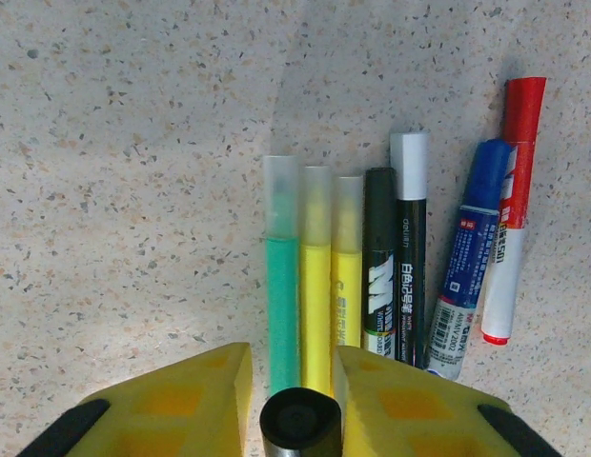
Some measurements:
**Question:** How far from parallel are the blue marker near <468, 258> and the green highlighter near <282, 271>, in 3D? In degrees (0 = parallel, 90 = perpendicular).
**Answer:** 12 deg.

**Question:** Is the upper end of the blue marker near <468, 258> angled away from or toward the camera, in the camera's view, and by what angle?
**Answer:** Toward by 8 deg.

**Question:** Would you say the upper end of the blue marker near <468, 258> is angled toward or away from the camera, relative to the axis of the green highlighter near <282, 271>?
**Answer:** Away.

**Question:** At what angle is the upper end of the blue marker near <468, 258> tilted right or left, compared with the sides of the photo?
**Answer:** Right by 14 deg.

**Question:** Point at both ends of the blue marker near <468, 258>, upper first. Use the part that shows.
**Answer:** <497, 139> and <439, 375>

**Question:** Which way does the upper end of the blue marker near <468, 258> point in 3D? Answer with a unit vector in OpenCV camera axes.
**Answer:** x=0.17, y=-0.98, z=-0.13

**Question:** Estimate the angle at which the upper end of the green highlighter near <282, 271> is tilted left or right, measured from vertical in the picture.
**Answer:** Left by 1 deg.

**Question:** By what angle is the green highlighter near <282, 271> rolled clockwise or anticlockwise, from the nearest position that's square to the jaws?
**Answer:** Anticlockwise by 1 deg.

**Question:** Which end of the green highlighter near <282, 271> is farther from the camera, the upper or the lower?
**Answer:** Lower.

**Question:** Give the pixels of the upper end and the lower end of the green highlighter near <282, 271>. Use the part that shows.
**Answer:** <280, 155> and <284, 394>

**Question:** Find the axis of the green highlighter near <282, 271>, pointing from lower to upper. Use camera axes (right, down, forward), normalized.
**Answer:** x=-0.01, y=-0.97, z=-0.23

